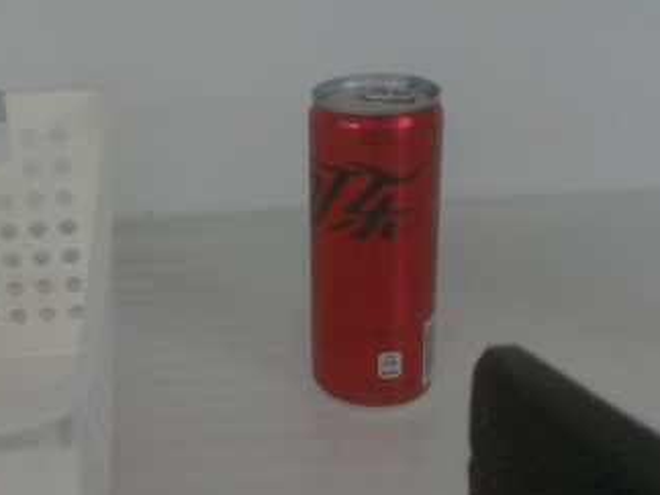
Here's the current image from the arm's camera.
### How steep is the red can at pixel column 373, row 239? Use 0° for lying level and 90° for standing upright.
85°

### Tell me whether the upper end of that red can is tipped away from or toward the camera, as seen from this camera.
Toward

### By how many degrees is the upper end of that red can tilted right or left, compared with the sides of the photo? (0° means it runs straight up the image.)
Right by 1°

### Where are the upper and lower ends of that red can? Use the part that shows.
column 376, row 74 and column 371, row 407

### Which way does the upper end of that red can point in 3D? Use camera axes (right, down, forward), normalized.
(0.00, -0.86, -0.52)

